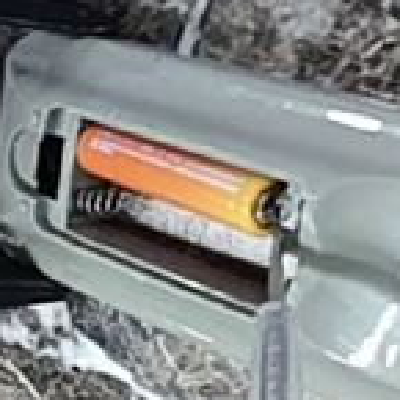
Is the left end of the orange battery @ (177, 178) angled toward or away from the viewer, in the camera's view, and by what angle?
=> Away from the viewer by 38°
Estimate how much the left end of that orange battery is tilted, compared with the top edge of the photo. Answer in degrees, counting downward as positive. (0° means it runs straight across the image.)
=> -19
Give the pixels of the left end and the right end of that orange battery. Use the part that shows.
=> (79, 143) and (276, 212)
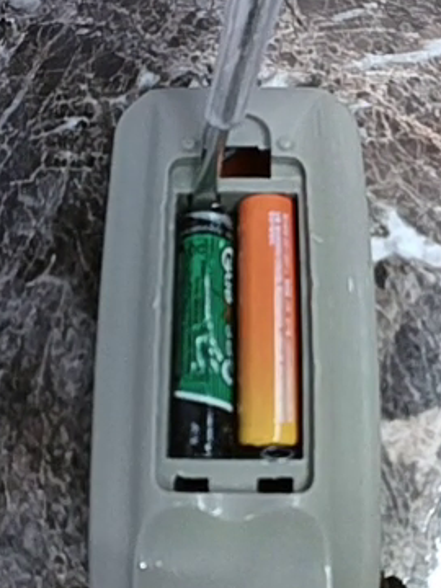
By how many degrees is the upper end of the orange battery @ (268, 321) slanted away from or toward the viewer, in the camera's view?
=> Away from the viewer by 16°
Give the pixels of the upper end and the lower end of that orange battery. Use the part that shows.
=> (265, 194) and (269, 448)
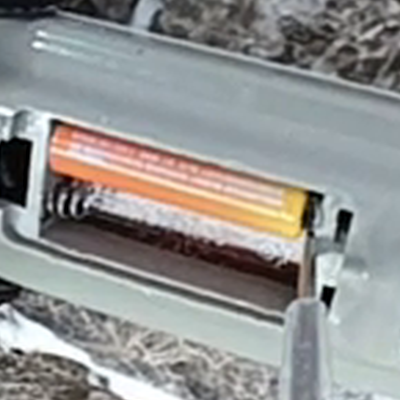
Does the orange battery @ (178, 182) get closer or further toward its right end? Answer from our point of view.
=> Closer
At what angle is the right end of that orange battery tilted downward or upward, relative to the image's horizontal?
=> Downward by 16°
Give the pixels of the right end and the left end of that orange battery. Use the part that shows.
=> (307, 217) and (49, 145)
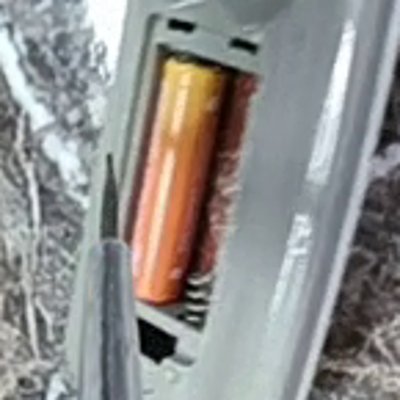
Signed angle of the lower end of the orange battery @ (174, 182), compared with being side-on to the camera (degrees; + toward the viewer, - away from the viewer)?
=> -17
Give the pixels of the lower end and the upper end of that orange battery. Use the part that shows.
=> (153, 303) and (194, 60)
